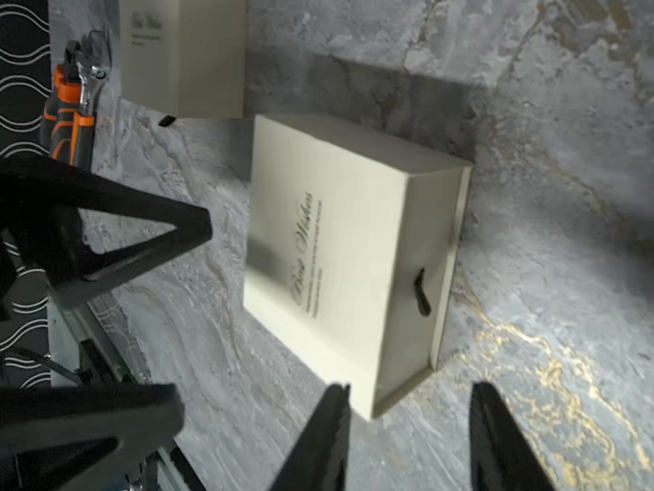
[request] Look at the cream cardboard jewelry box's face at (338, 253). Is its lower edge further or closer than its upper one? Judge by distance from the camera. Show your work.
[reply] Normal (right, down, forward): x=-0.76, y=0.20, z=-0.61
Result: further
